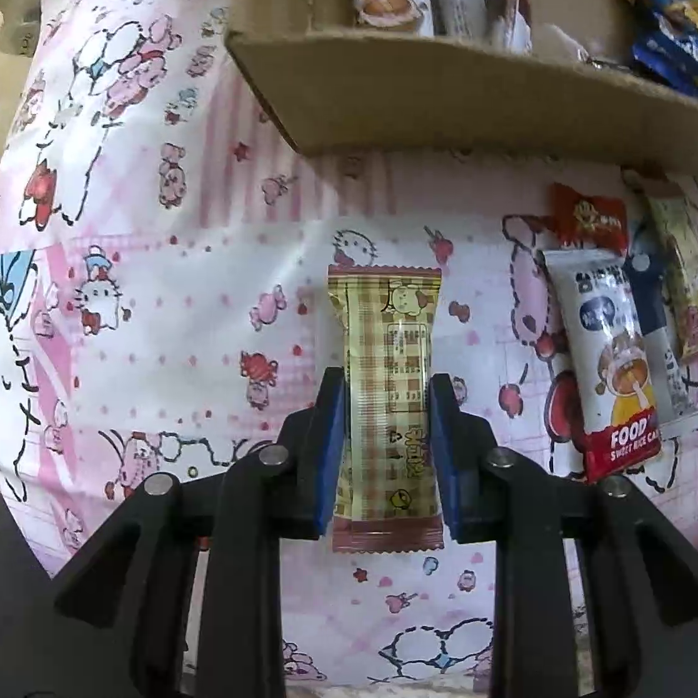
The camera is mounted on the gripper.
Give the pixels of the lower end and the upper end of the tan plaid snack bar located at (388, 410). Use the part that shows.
(390, 552) and (386, 266)

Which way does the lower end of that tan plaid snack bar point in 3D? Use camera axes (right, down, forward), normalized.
[-0.01, 0.99, -0.13]

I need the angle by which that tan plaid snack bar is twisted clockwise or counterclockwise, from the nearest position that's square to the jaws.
1 degree counterclockwise

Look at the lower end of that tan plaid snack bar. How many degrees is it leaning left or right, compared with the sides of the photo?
1 degree right

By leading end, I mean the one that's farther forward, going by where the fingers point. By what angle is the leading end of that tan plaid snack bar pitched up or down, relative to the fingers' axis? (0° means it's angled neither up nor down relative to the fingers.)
58 degrees up

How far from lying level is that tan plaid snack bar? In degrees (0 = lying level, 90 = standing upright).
8 degrees

